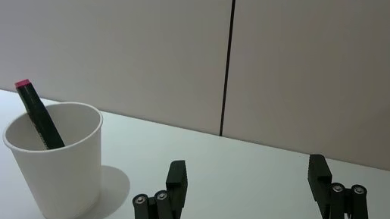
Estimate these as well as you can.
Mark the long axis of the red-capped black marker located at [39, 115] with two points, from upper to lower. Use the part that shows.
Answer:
[21, 81] and [57, 149]
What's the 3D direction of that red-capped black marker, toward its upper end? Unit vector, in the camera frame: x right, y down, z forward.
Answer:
[-0.31, -0.88, -0.36]
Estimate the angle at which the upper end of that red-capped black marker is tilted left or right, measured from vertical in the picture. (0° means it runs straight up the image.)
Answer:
28° left
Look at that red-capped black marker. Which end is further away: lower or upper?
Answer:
lower
